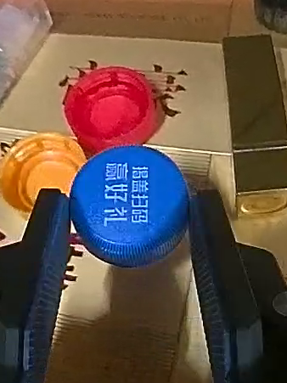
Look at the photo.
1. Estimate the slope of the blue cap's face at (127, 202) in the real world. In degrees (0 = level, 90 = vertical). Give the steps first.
Normal (right, down, forward): x=-0.04, y=-0.43, z=-0.90
Up: x=-0.11, y=-0.49, z=-0.87
Result: 6°
